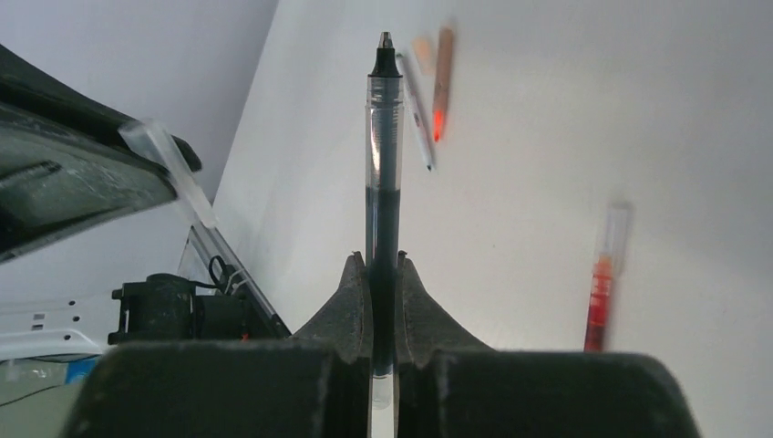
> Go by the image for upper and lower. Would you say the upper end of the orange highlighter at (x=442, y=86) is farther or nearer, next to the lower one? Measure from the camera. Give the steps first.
Ends: upper (x=447, y=26); lower (x=437, y=142)
Axis, lower to upper (right, down, forward): (0.10, -0.99, 0.13)
Result: Farther
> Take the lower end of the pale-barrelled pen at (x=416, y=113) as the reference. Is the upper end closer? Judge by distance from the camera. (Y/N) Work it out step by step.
Ends: upper (x=401, y=52); lower (x=430, y=171)
Axis, lower to upper (right, down, forward): (-0.16, -0.89, 0.42)
Result: N
